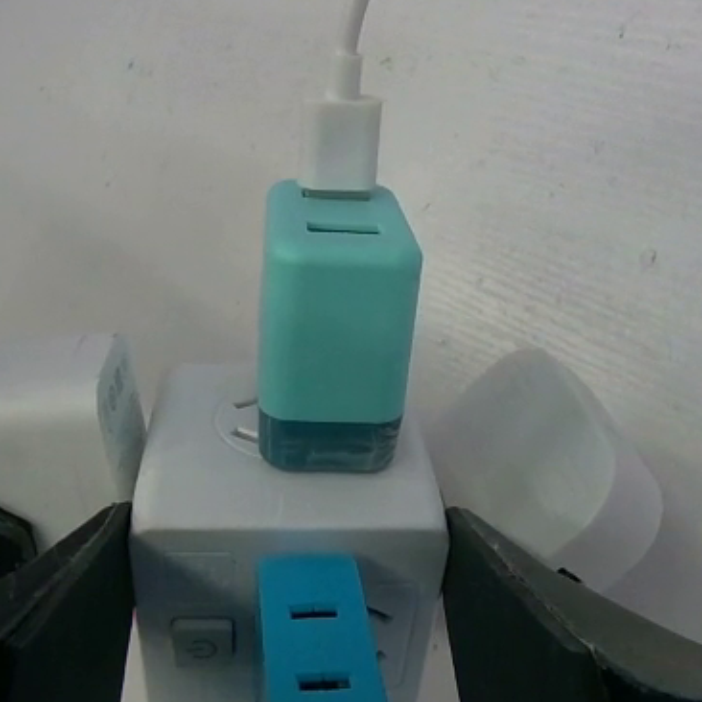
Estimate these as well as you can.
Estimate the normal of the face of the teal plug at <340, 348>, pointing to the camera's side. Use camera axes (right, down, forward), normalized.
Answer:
[0.00, 0.42, -0.91]
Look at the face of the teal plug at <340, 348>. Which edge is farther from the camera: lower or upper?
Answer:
Lower.
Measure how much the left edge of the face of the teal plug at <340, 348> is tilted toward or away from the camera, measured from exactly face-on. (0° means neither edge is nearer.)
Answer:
1 degree away.
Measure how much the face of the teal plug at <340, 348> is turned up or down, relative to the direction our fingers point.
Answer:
19 degrees up.
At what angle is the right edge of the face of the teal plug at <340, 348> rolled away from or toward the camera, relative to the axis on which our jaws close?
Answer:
3 degrees toward.
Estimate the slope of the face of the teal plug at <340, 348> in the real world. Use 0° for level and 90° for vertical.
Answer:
50 degrees.
